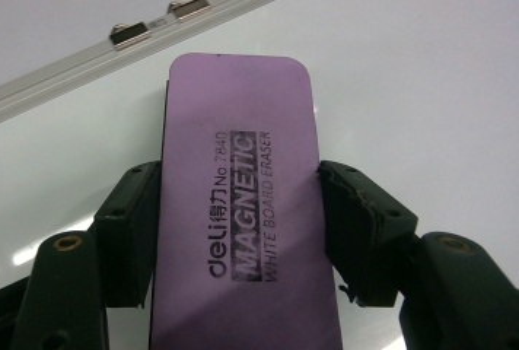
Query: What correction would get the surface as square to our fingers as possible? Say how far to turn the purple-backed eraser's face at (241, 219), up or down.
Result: turn it down by 39 degrees
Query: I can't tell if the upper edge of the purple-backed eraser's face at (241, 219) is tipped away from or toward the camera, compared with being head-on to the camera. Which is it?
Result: away
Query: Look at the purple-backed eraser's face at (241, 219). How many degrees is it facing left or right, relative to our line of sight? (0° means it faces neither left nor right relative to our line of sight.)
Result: right by 8 degrees
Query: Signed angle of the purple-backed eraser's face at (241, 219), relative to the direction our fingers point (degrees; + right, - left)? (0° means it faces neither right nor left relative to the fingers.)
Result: 4
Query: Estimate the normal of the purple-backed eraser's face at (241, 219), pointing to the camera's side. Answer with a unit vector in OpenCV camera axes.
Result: (0.19, -0.37, -0.91)
